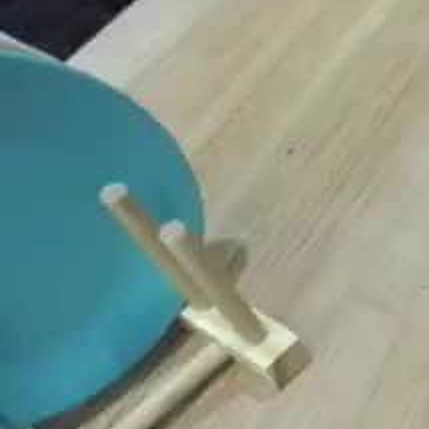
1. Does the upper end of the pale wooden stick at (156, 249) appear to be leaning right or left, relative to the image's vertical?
left
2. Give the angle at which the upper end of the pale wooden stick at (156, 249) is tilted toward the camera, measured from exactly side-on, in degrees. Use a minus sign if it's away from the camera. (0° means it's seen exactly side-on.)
37
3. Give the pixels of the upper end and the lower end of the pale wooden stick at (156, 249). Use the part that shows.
(105, 187) and (204, 307)
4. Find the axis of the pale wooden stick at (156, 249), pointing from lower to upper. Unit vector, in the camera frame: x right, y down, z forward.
(-0.41, -0.69, -0.60)
